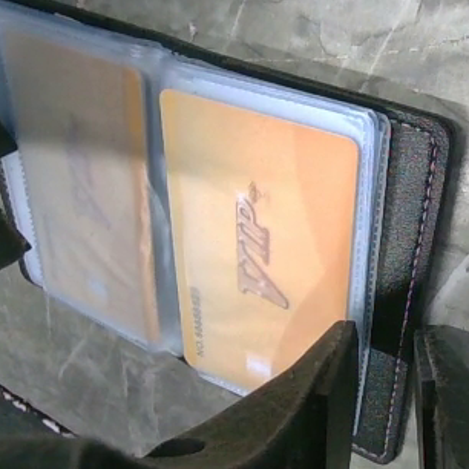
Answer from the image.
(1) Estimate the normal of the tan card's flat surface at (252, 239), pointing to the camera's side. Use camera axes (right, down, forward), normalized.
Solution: [-0.64, 0.38, -0.67]
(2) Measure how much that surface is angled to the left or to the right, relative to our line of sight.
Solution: 42° to the left
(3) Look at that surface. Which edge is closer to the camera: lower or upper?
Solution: the upper edge
